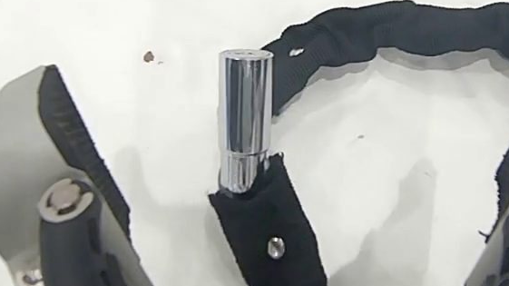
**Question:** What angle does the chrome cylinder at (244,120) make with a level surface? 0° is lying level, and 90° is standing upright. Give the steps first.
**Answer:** Ends: upper (248,49); lower (240,193)
Axis, lower to upper (right, down, forward): x=0.05, y=-0.92, z=-0.38
Up: x=-0.03, y=-0.24, z=-0.97
Result: 36 degrees

